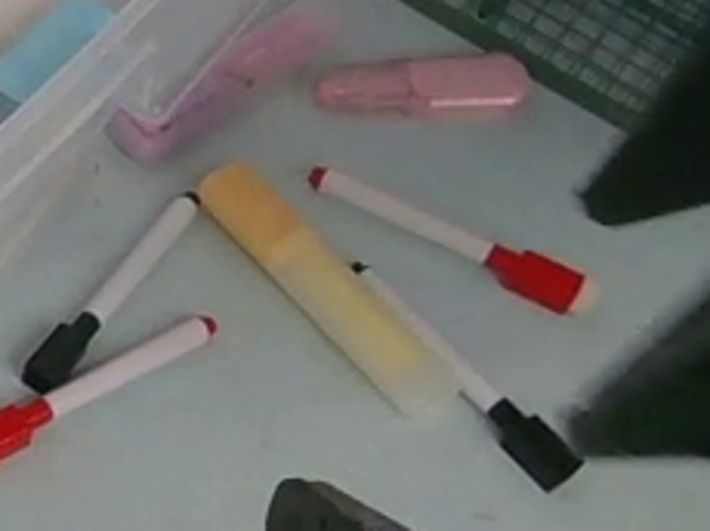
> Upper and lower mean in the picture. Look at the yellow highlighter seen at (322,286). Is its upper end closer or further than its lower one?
Further.
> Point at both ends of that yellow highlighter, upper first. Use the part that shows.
(211,174) and (438,404)
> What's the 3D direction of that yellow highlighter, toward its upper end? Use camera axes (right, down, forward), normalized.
(-0.68, -0.72, 0.15)
